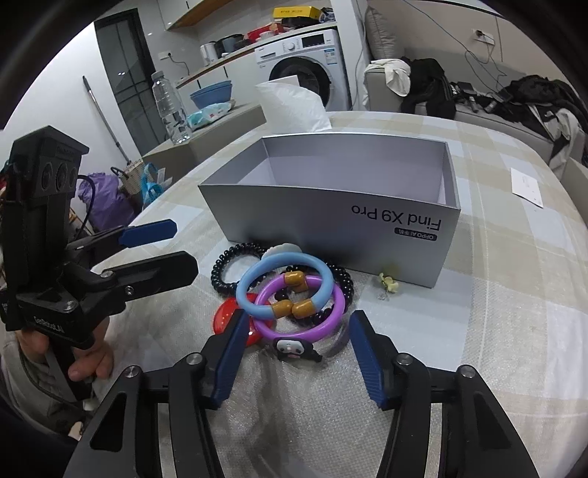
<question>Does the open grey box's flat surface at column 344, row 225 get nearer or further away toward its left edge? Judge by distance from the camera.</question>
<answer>further away</answer>
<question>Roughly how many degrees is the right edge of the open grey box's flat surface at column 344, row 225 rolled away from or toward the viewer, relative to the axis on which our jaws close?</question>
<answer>26° toward</answer>
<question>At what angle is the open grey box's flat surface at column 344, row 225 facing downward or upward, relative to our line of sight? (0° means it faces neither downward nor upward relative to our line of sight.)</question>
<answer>41° down</answer>
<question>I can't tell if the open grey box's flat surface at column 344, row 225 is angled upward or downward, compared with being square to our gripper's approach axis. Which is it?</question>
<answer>down</answer>
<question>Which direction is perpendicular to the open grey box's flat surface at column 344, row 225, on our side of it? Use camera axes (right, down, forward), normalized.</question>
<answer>x=-0.46, y=0.67, z=-0.59</answer>
